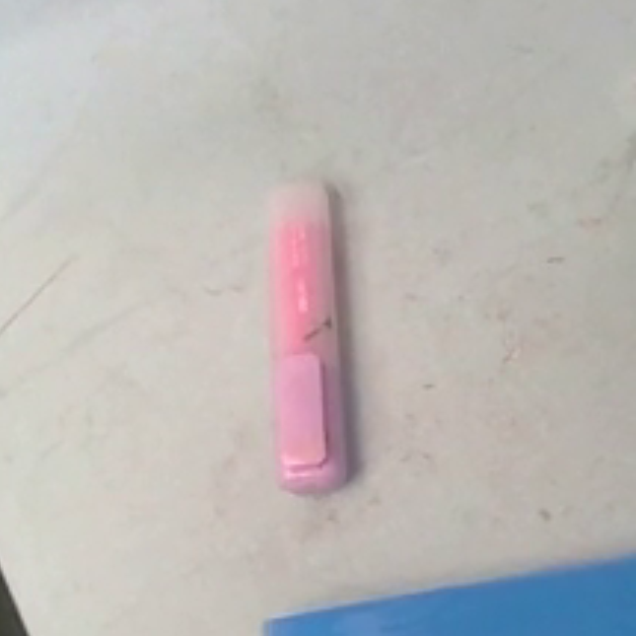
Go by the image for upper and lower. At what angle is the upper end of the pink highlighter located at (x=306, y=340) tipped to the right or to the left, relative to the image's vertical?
Left by 3°
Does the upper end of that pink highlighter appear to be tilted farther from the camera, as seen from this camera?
Yep
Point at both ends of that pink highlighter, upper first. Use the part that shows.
(x=298, y=184) and (x=313, y=492)
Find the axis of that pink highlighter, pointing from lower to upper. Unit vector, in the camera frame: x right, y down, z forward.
x=-0.05, y=-0.84, z=0.54
